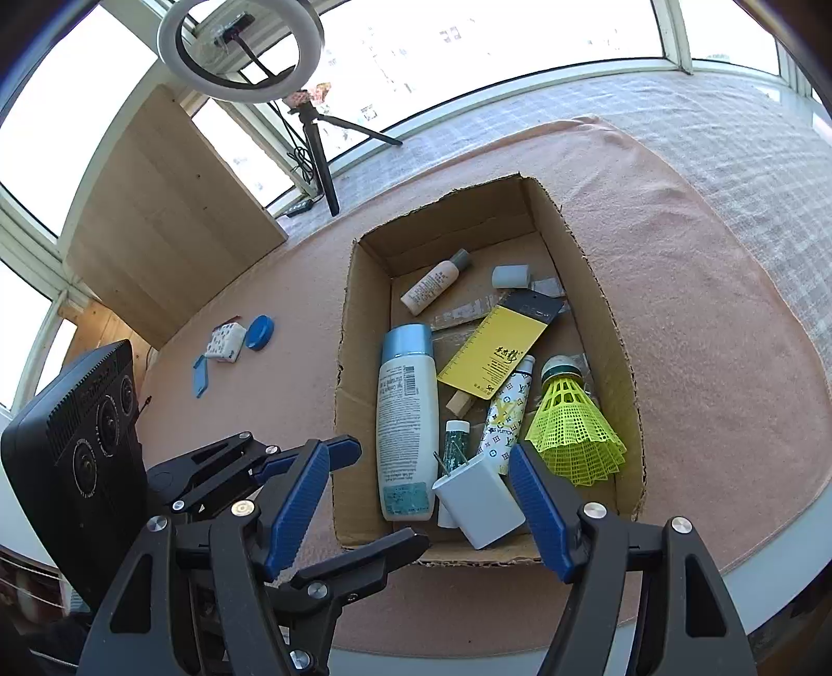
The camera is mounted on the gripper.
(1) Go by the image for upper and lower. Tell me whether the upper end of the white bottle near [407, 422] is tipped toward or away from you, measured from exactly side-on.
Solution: away from me
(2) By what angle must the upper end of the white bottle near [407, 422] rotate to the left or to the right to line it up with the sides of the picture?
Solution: turn it to the left by 2 degrees
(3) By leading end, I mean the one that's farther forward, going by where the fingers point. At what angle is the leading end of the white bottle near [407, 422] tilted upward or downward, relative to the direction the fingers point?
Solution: upward by 48 degrees
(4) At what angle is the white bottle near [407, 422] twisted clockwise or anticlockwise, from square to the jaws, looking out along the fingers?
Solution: clockwise by 2 degrees
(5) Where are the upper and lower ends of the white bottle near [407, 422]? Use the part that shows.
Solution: [410, 323] and [404, 521]
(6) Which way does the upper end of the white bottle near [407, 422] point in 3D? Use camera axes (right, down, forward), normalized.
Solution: x=0.02, y=-0.85, z=0.52
